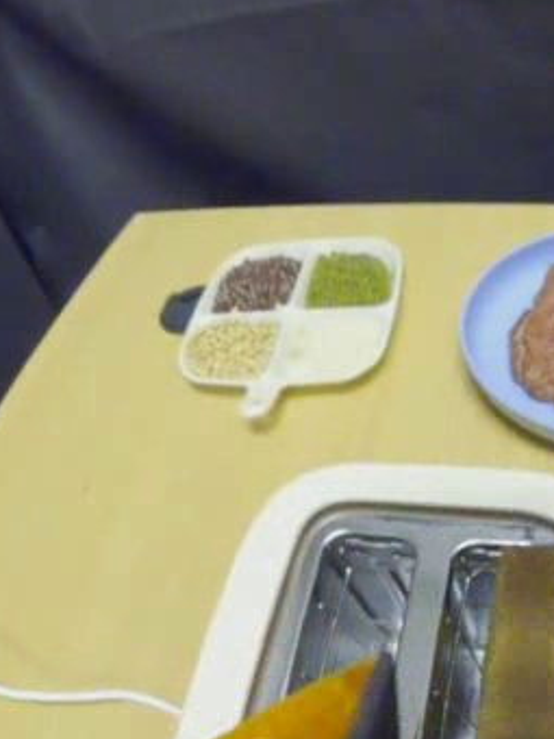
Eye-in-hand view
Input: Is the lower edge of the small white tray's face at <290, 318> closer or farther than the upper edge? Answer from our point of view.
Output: closer
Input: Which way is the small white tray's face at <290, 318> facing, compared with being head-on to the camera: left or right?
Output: left
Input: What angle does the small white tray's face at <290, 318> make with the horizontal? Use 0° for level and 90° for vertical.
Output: 4°
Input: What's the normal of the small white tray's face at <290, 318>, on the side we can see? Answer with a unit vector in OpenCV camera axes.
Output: (-0.24, -0.65, -0.73)
